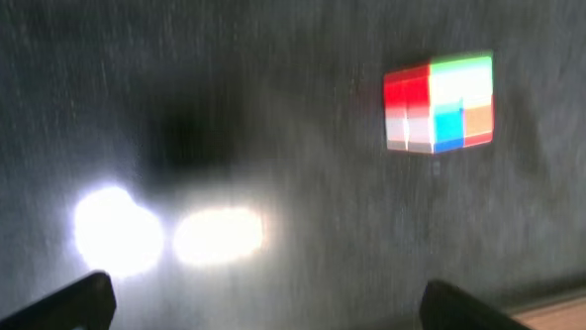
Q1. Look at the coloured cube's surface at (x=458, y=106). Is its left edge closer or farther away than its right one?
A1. closer

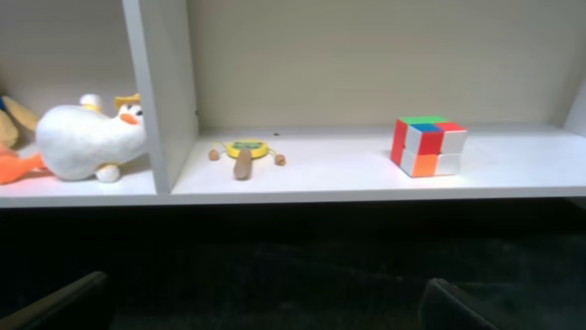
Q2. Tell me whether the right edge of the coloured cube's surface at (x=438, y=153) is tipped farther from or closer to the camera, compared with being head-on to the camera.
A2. farther

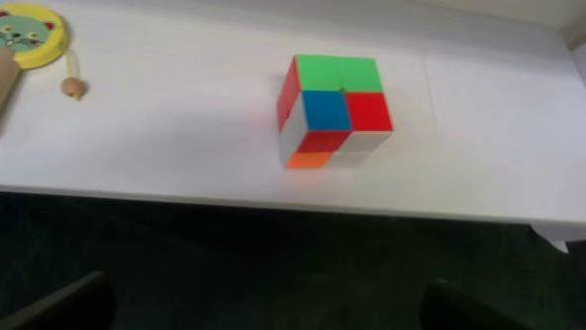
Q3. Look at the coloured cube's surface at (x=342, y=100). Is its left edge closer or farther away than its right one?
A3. closer

